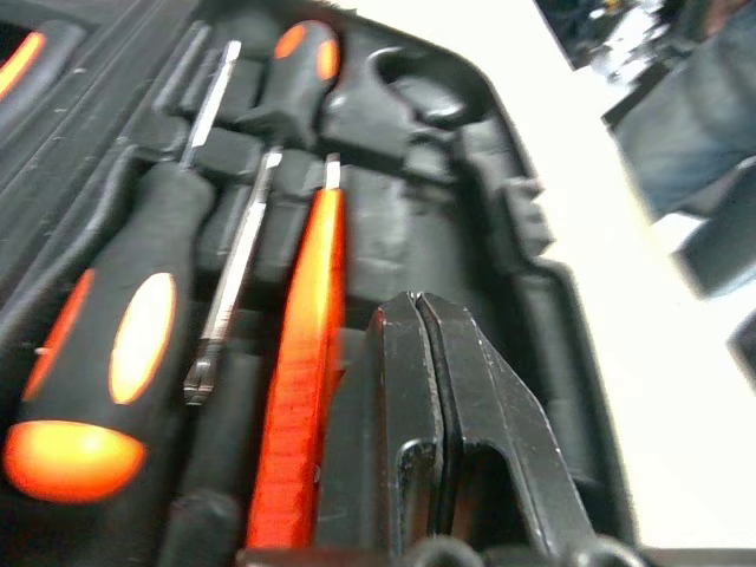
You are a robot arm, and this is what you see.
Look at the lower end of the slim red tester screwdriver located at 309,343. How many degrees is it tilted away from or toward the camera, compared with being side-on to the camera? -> toward by 40 degrees
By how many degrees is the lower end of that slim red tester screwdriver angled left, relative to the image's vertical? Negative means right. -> 9
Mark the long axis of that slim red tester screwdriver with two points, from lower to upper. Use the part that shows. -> 277,550 and 338,156
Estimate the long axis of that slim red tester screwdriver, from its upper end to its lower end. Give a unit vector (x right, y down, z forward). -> (-0.03, 0.75, -0.66)
